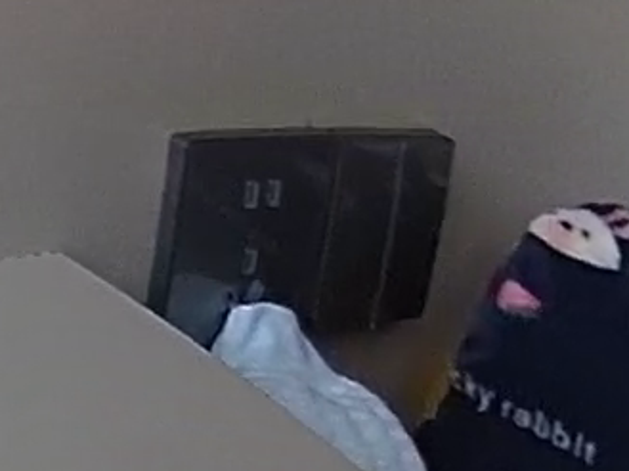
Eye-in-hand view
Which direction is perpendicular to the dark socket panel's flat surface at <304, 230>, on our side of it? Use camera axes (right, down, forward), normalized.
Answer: [0.74, 0.37, -0.56]
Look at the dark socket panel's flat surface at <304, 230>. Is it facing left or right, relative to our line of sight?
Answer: right
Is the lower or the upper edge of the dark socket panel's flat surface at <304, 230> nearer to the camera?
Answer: the upper edge
